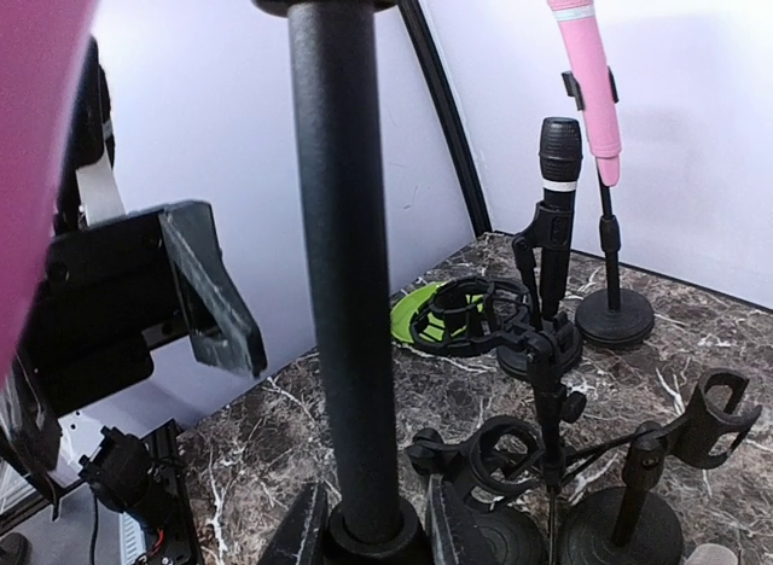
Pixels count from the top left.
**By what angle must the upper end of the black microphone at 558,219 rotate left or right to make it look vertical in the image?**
Turn it left by 4°

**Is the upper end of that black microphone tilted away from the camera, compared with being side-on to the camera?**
No

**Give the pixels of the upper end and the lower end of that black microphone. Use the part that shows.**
563,117 and 547,319

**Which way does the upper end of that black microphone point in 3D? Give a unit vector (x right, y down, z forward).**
[-0.10, -0.85, -0.51]

